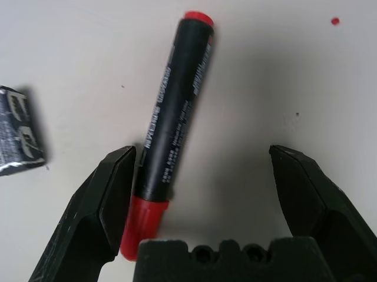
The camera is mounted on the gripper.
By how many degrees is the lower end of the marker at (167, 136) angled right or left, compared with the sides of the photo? 15° left
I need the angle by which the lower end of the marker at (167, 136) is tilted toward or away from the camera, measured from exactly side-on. 0°
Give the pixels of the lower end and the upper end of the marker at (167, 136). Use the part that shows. (132, 260) and (201, 12)
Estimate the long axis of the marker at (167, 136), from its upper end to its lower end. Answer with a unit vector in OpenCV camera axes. (-0.26, 0.96, -0.01)
